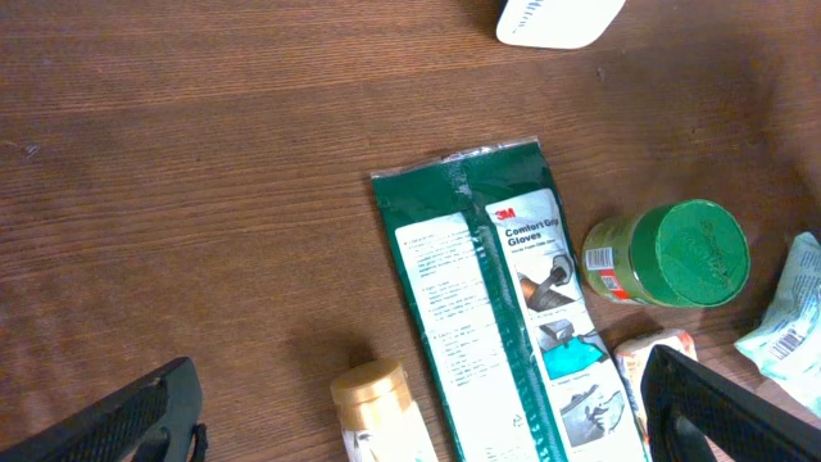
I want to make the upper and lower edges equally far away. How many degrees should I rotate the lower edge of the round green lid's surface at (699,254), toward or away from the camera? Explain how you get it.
Normal (right, down, forward): [0.16, -0.13, -0.98]
Result: turn it 7 degrees away from the camera
